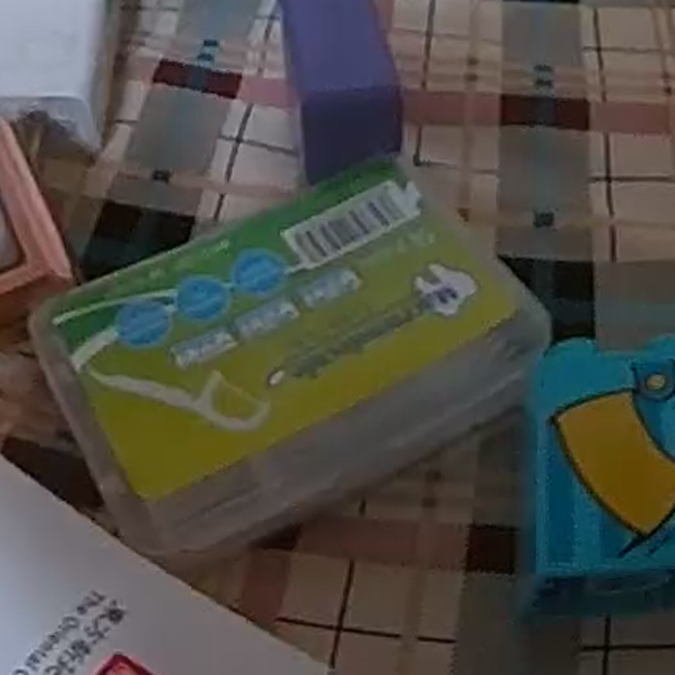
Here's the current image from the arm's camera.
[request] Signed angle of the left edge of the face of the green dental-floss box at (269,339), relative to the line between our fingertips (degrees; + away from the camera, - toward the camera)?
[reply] 5
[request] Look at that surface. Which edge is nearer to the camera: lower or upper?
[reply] Lower.
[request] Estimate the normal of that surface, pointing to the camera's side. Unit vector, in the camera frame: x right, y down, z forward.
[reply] x=-0.05, y=-0.48, z=-0.87
